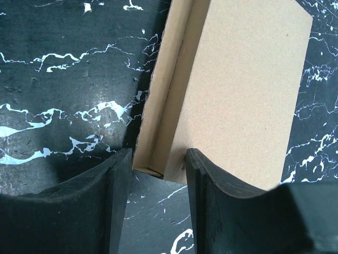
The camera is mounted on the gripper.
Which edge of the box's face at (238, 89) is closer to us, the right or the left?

left

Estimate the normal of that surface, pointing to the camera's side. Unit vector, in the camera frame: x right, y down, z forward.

(0.47, 0.02, -0.88)

